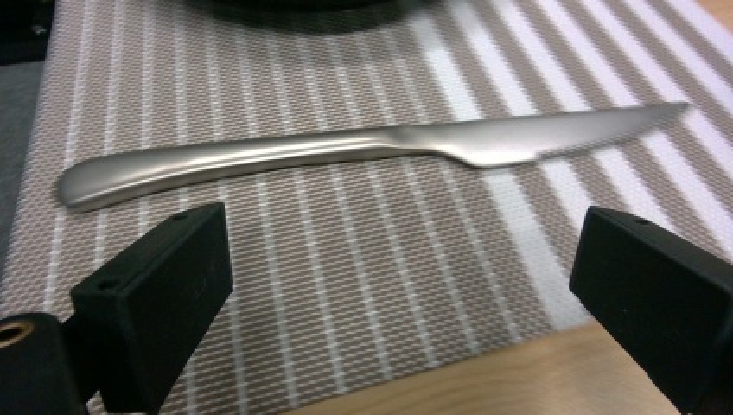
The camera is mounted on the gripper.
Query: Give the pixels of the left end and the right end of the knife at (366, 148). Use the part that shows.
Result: (52, 174) and (686, 124)
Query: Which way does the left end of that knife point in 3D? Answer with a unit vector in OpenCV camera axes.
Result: [-0.99, 0.09, -0.10]
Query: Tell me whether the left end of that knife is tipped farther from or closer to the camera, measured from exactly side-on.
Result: Closer to the camera.
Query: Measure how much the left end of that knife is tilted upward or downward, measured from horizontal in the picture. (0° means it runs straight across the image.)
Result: Downward by 5 degrees.
